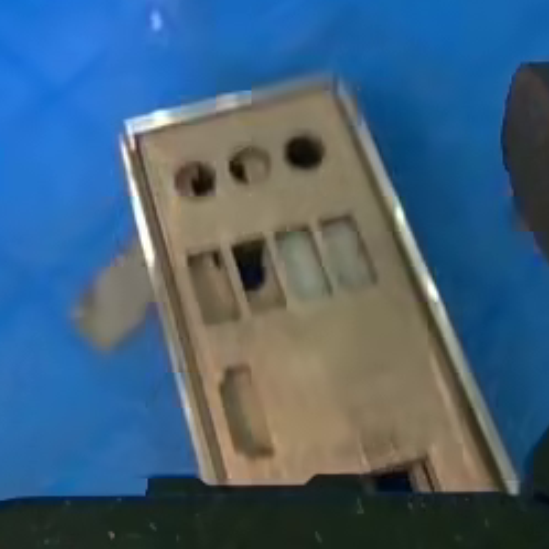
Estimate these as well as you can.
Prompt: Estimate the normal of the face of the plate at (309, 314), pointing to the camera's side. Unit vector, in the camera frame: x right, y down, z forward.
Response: x=0.00, y=-0.30, z=-0.96

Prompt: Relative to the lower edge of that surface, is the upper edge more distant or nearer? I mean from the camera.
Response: More distant

